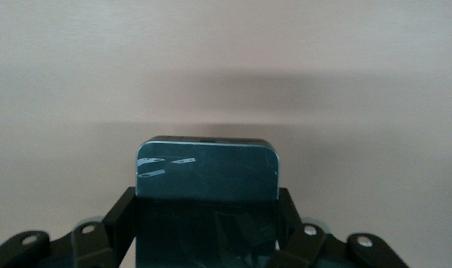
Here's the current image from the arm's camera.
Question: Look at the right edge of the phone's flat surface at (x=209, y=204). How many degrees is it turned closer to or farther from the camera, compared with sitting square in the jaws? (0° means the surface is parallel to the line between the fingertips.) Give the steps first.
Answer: Normal (right, down, forward): [-0.04, 0.14, -0.99]
Line between the fingertips: [1.00, -0.01, 0.00]
Result: 2° closer to the camera.

